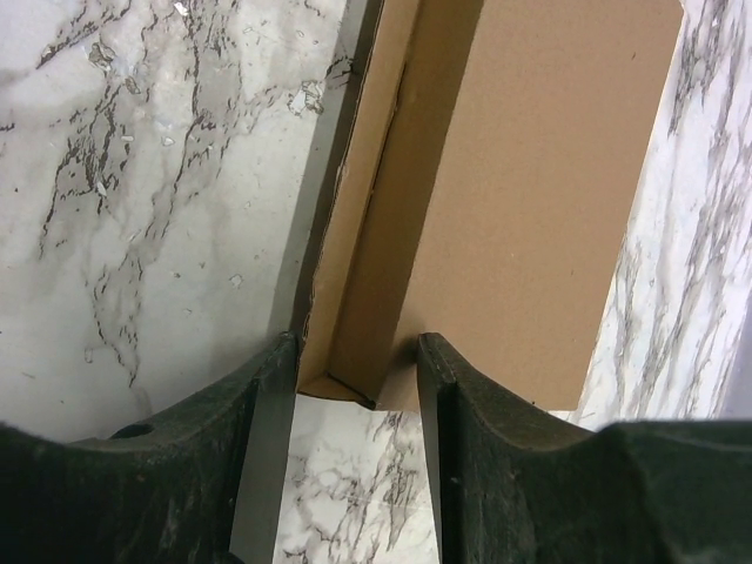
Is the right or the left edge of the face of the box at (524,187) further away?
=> right
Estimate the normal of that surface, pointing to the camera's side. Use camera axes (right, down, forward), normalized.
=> x=0.59, y=0.18, z=-0.79
